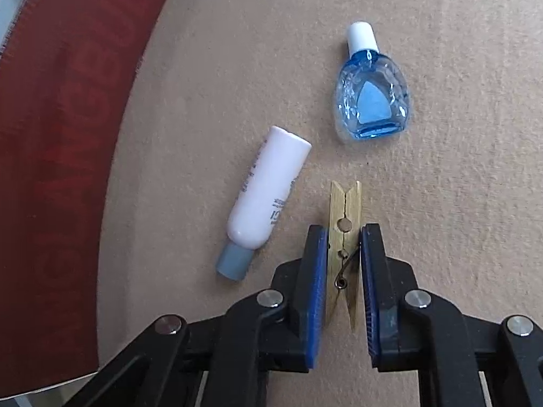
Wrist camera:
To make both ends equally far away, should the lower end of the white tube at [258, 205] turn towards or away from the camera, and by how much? turn it 14° towards the camera
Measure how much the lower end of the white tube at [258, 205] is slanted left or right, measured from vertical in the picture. 25° left
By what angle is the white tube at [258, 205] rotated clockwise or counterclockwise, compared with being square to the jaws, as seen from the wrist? 27° clockwise
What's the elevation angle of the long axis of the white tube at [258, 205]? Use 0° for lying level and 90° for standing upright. 5°
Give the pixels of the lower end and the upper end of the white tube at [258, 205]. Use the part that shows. [226, 278] and [292, 133]
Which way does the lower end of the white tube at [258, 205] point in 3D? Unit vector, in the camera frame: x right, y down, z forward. (-0.42, 0.88, 0.21)
